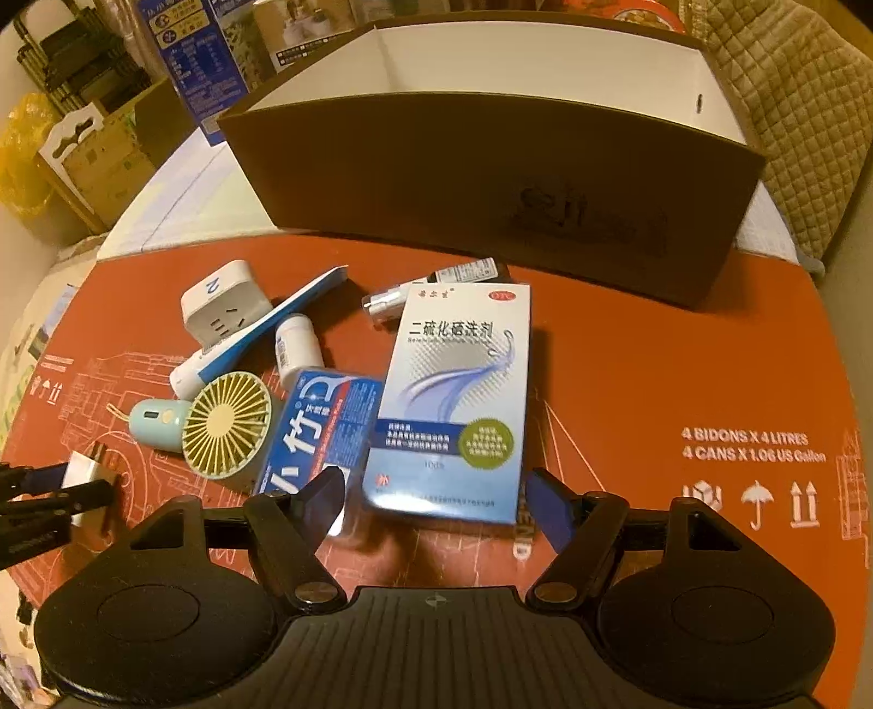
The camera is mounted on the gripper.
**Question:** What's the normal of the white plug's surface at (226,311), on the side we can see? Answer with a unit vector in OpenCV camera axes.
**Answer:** (0.50, 0.64, -0.59)

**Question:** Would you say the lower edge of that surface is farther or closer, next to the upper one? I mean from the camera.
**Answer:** Farther

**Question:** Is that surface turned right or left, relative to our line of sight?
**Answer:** Right

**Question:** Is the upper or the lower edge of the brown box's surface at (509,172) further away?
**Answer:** Lower

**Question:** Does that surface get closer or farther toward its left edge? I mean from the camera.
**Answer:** Farther

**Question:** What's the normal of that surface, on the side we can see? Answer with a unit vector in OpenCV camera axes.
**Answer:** (-0.37, 0.83, -0.41)

